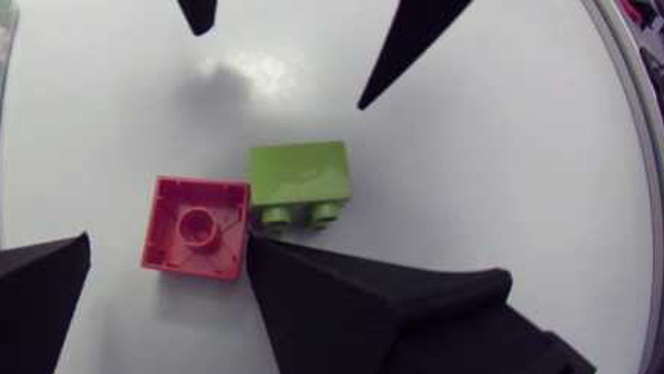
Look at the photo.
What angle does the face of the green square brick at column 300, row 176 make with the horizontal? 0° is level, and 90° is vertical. 2°
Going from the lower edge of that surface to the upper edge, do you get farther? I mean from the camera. Yes
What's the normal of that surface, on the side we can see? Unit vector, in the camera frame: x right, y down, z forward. (0.21, -0.27, -0.94)
